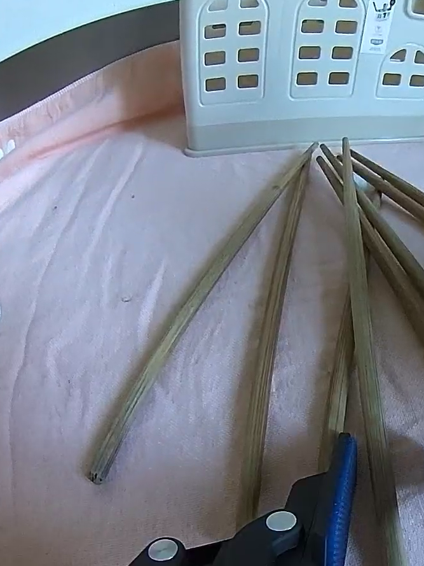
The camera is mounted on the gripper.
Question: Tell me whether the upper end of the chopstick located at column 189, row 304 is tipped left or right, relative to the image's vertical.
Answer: right

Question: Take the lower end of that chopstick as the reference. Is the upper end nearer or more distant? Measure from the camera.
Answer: more distant

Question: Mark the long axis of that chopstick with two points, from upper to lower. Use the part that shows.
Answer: column 316, row 144 and column 94, row 483

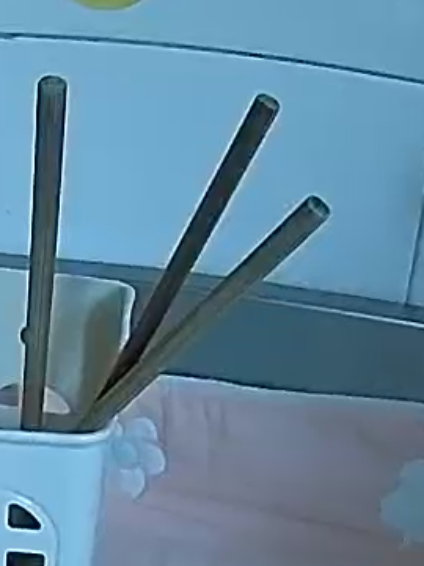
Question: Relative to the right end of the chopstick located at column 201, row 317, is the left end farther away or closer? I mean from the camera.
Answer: farther away

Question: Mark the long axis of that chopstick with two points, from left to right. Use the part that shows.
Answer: column 77, row 433 and column 324, row 203

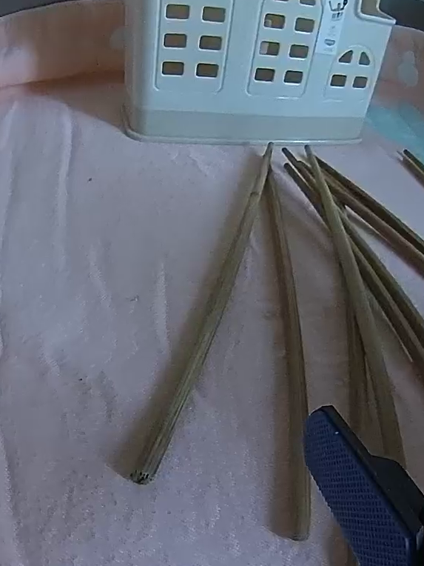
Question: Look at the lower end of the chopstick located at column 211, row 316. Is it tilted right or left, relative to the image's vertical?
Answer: left

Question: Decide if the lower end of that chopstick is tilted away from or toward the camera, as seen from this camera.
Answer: toward

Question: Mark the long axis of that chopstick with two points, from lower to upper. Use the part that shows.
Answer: column 140, row 484 and column 271, row 144

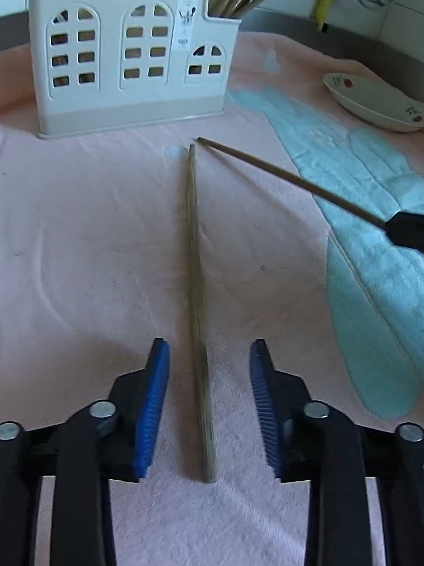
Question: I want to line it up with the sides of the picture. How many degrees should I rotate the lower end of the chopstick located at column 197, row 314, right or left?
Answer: turn it left by 3 degrees

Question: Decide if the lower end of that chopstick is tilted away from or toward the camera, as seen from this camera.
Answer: toward

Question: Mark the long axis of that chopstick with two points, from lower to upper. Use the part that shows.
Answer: column 209, row 483 and column 188, row 144

